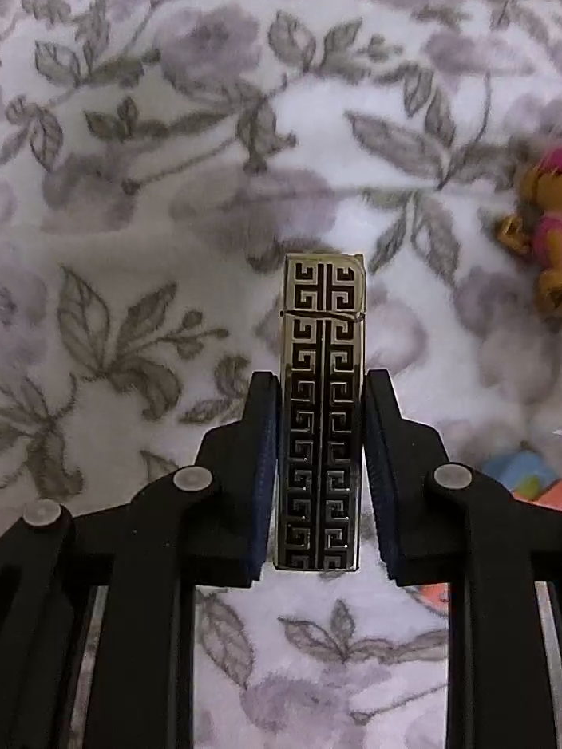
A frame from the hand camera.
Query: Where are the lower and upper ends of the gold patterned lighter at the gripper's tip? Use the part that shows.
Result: (313,570) and (327,254)
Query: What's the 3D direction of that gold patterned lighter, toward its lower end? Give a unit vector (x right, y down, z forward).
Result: [-0.06, 1.00, -0.07]
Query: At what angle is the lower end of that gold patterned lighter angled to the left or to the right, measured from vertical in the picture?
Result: 3° to the left
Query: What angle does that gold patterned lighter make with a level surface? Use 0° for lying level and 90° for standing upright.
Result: 4°
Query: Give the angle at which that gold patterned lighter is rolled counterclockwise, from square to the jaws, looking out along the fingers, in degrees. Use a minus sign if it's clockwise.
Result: -3
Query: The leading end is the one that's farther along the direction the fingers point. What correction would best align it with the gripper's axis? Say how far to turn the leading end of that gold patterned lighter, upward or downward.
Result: Turn it 57° downward
